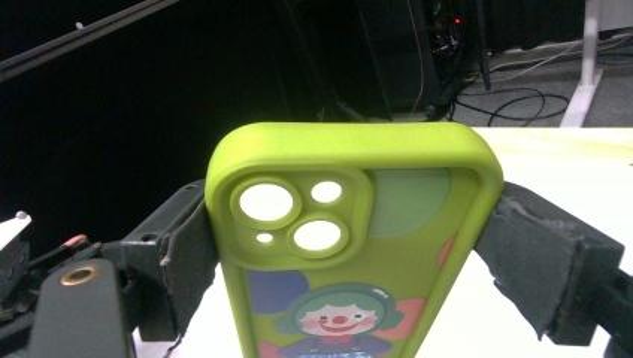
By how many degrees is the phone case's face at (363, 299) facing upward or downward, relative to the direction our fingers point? 17° down.
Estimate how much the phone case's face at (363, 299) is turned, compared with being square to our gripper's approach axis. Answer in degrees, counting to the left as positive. -4
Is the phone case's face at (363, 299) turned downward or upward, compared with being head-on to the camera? Down.
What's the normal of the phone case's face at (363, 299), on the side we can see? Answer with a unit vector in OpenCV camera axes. x=0.07, y=0.57, z=-0.82
